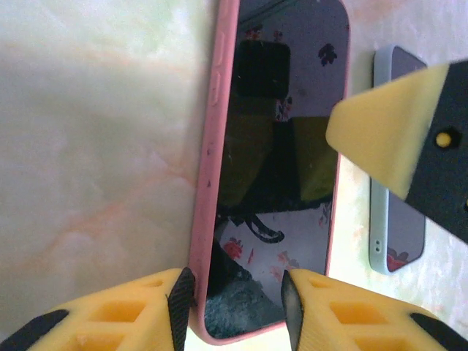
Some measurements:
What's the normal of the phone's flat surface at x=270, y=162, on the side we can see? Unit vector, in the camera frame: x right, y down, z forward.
(0.61, 0.06, -0.79)

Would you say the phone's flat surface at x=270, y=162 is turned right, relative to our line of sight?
Yes

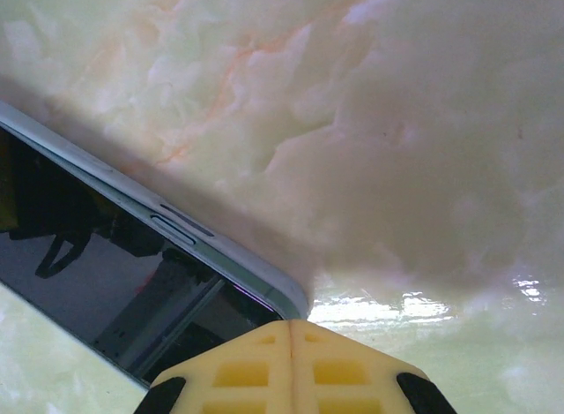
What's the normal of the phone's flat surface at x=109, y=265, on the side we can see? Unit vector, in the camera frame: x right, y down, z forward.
(-0.26, 0.18, -0.95)

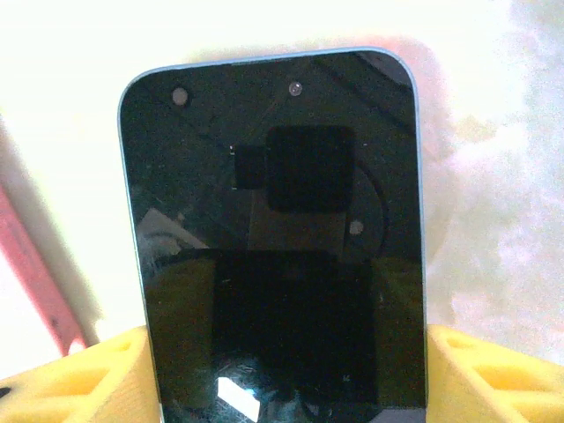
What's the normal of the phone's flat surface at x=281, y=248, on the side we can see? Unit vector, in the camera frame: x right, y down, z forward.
(-0.02, 0.10, -0.99)

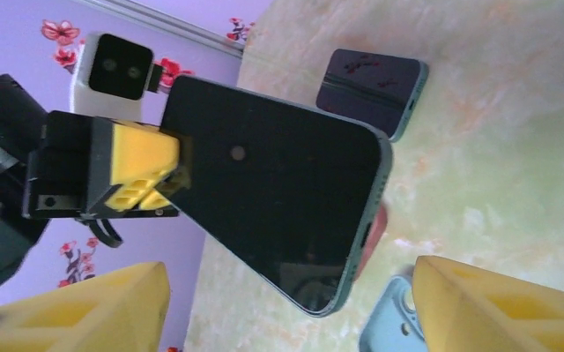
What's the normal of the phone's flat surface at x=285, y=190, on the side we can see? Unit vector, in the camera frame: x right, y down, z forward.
(-0.66, -0.08, -0.75)

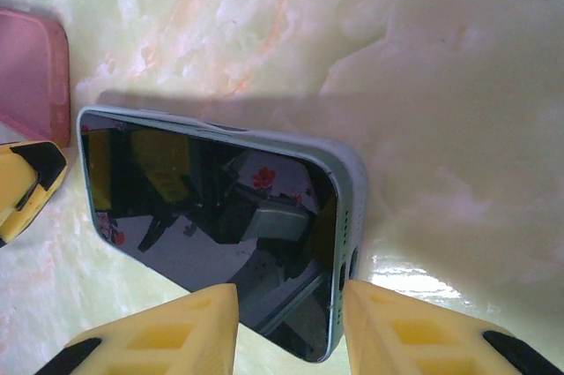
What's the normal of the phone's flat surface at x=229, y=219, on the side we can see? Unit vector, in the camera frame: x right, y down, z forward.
(-0.58, 0.26, -0.77)

